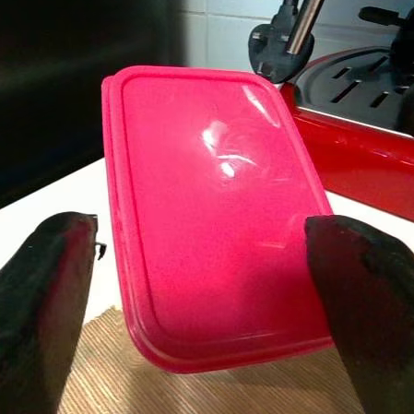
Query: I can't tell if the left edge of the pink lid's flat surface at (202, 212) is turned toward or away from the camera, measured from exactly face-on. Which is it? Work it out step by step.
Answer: Normal (right, down, forward): (0.24, -0.53, -0.81)
Result: toward
